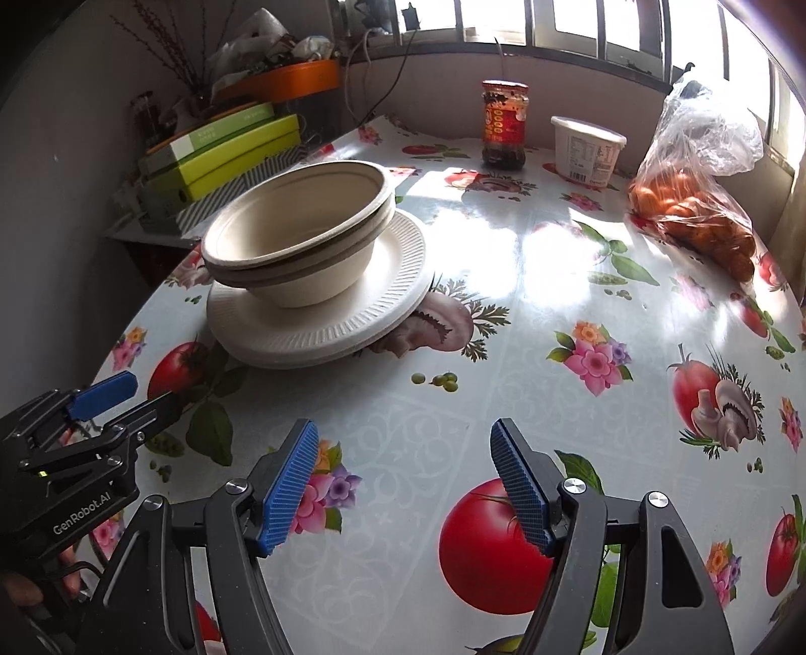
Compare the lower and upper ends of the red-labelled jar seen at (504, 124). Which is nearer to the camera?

The upper end

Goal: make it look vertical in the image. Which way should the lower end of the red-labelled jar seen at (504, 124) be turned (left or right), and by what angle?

Turn it left by 2°

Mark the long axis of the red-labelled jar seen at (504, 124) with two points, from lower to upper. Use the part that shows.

(505, 169) and (502, 79)

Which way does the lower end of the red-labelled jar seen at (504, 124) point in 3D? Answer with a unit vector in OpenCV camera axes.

(0.13, 0.69, 0.71)

